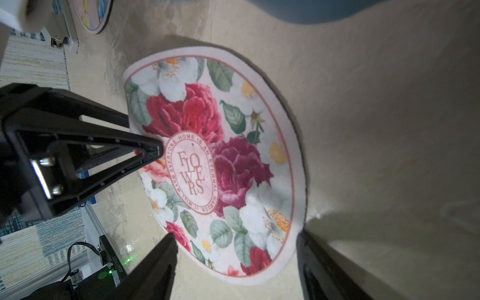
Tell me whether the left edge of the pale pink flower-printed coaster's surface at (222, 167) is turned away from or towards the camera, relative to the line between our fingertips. away from the camera
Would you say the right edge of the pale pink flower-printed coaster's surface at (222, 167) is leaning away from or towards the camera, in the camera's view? towards the camera
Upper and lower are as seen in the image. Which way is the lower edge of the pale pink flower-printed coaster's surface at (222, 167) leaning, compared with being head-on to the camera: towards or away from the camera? away from the camera
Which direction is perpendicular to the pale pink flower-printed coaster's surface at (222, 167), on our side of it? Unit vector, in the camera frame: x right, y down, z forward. [-0.54, 0.21, -0.82]
